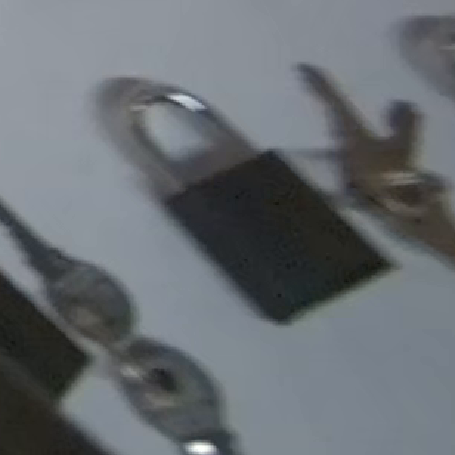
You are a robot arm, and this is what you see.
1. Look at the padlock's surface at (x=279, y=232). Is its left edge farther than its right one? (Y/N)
N
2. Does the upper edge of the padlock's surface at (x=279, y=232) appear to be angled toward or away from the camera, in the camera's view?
away from the camera
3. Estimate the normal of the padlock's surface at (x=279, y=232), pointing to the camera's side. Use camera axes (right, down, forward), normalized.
(0.48, -0.42, -0.77)
